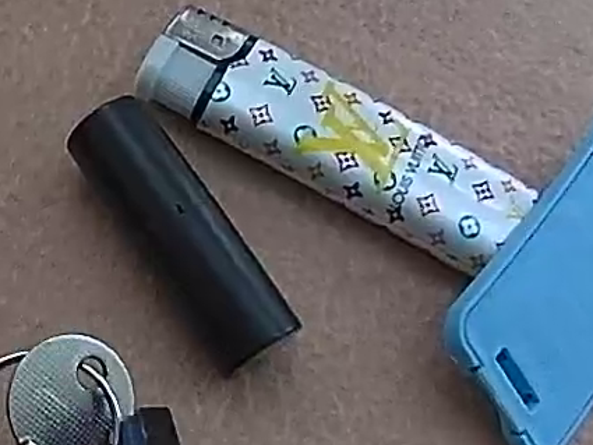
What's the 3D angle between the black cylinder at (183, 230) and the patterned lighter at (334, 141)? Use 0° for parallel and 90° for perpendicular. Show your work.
Ends: lower (267, 352); upper (97, 108)
Axis, upper to lower (right, down, forward): [0.59, 0.79, -0.17]
Other ends: right (511, 245); left (152, 43)
Other axis, left to right: [0.87, 0.49, 0.01]
Result: 26 degrees
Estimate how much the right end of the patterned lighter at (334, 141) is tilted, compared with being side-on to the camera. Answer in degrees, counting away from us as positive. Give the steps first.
Ends: right (511, 245); left (152, 43)
Axis, left to right (right, down, forward): [0.87, 0.49, 0.01]
Result: 0
